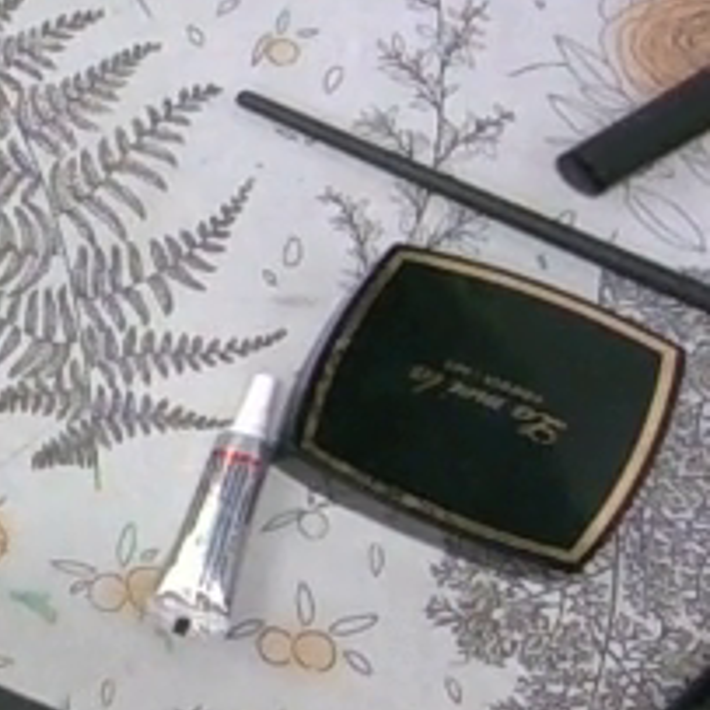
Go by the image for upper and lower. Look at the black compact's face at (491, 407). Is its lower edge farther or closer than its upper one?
Closer

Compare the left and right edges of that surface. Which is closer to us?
Left

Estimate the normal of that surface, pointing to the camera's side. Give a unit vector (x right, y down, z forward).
x=0.27, y=-0.29, z=-0.92

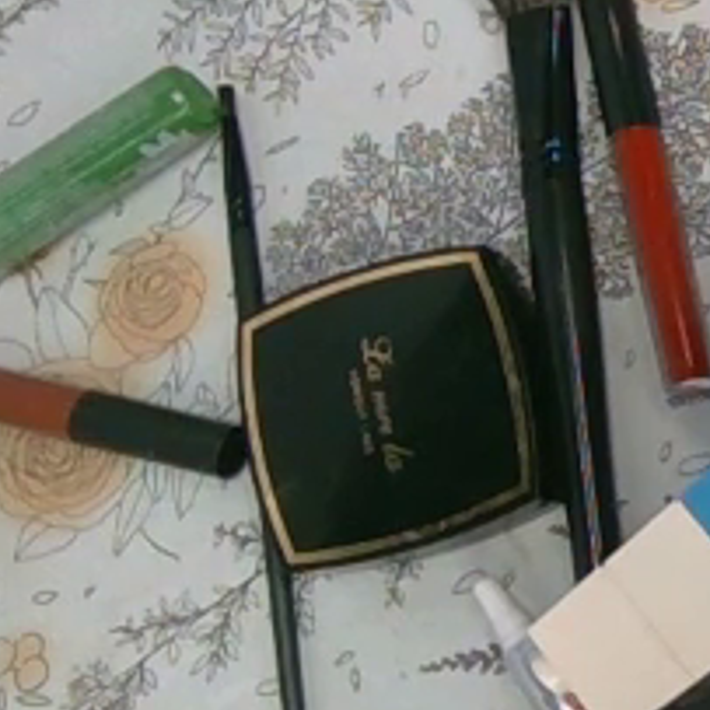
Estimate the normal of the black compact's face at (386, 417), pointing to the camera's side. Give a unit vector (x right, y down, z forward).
x=-0.48, y=-0.16, z=-0.86

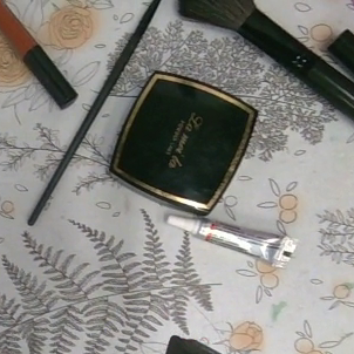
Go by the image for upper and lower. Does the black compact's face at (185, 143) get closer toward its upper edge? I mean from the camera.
No

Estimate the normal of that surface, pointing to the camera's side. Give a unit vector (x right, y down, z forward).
x=0.10, y=-0.18, z=-0.98

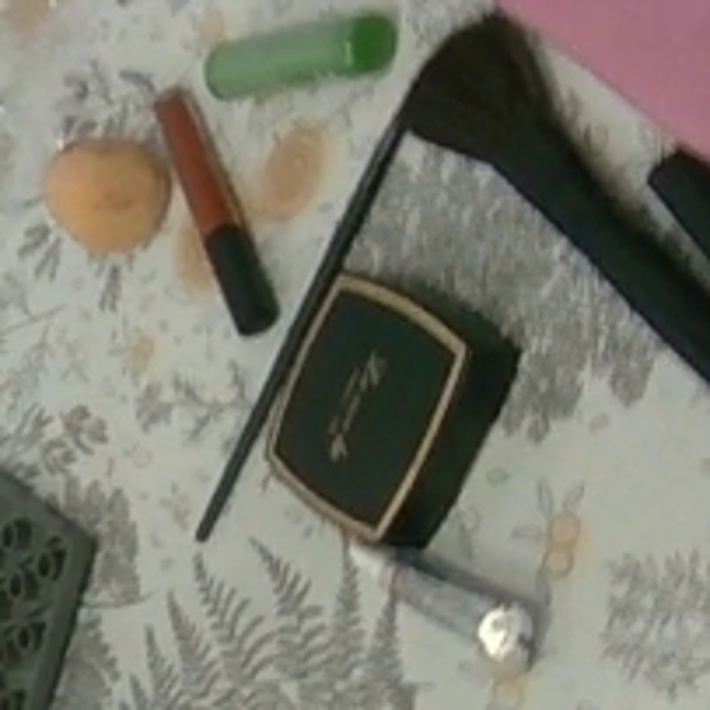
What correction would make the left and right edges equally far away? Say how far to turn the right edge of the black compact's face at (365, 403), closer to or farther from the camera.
Turn it farther from the camera by 48°

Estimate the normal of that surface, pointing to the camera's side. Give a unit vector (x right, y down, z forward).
x=-0.74, y=-0.12, z=-0.66

